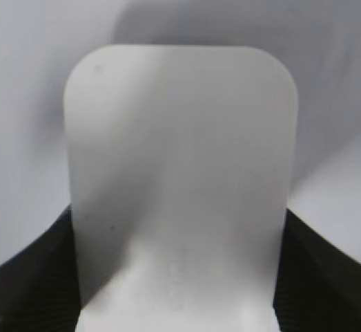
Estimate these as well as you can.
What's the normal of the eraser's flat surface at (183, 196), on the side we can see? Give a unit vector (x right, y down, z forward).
x=0.01, y=0.25, z=-0.97
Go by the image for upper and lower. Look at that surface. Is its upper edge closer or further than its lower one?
Closer
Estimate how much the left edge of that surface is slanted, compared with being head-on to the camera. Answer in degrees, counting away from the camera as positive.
-1
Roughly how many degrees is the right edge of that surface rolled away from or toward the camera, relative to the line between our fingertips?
Toward the camera by 1 degree
